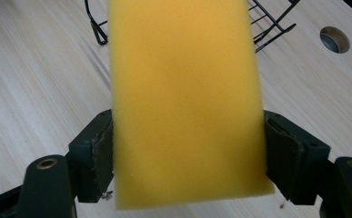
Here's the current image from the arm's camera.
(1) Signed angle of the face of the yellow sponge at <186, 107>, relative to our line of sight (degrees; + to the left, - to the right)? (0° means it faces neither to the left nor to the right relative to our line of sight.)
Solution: -6
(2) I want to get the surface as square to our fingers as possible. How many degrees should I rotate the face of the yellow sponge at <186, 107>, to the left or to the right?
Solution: 0°
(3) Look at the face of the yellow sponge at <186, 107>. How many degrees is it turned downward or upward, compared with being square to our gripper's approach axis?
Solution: up by 23°
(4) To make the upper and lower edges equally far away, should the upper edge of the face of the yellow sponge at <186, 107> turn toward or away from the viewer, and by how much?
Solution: turn it toward the viewer by 6°
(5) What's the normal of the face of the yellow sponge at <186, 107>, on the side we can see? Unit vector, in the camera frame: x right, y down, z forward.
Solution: [0.05, -0.09, -0.99]
